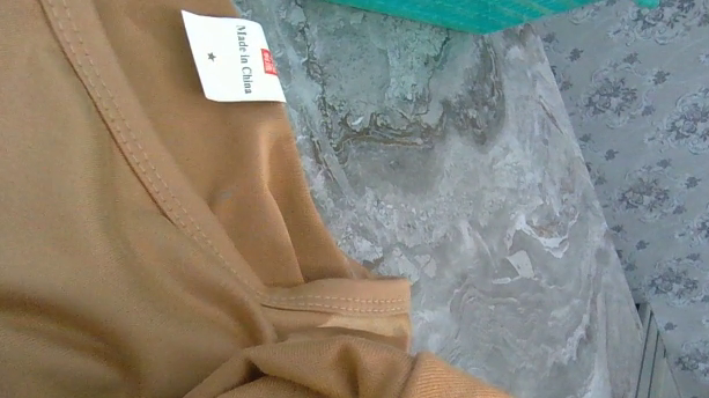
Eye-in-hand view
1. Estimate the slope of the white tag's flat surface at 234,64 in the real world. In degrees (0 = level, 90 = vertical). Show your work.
Normal (right, down, forward): (0.60, -0.18, -0.78)
Up: (0.69, -0.30, -0.65)
Result: 11 degrees
